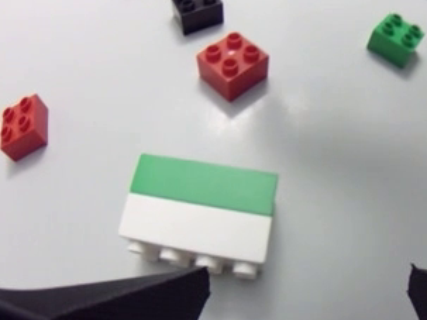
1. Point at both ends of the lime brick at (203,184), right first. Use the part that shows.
(275,195) and (132,172)
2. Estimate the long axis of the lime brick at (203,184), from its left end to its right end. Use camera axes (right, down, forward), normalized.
x=0.97, y=0.15, z=-0.20
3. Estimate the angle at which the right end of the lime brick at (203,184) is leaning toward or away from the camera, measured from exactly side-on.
13 degrees toward.
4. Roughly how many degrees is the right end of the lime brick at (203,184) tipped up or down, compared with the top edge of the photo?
9 degrees down.
